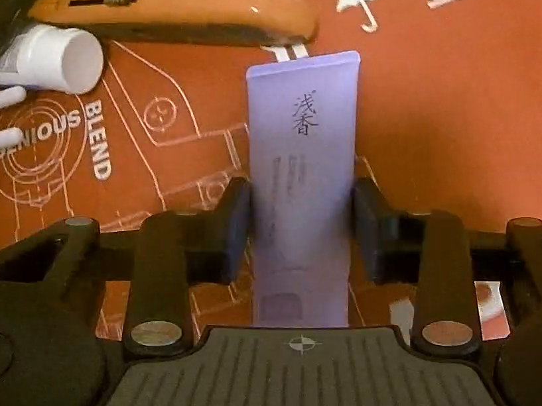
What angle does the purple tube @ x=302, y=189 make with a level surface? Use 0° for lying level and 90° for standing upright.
18°

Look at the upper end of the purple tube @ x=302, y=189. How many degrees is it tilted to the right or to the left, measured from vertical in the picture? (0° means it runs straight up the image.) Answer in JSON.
{"direction": "right", "degrees": 3}

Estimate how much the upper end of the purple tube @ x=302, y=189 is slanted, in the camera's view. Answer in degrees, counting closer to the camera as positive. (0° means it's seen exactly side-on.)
6

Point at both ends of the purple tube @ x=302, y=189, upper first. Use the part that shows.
x=310, y=48 and x=294, y=329

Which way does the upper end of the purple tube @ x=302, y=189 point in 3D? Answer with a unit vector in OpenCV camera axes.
x=0.05, y=-0.99, z=-0.13

